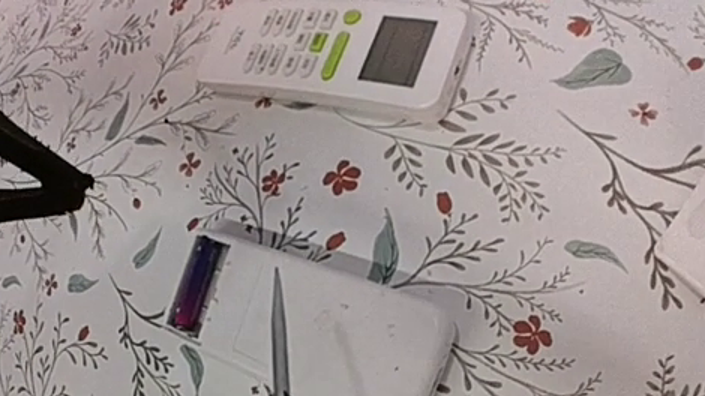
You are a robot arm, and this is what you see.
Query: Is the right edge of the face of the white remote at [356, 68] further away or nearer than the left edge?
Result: nearer
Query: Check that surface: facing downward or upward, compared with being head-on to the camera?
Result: up
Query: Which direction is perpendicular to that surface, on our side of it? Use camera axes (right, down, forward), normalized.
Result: [-0.38, -0.33, -0.86]
